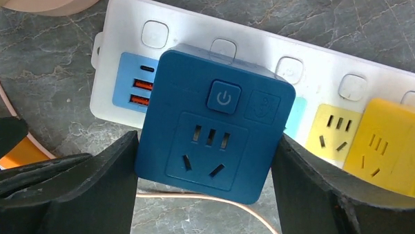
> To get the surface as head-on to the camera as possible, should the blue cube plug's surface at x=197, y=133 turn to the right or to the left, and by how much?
Turn it 2 degrees to the right
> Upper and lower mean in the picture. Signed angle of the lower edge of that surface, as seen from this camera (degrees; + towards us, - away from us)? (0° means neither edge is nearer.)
-18
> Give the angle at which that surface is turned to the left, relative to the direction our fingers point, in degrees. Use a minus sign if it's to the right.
-1
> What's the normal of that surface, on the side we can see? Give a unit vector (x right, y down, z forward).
(0.00, 0.25, -0.97)
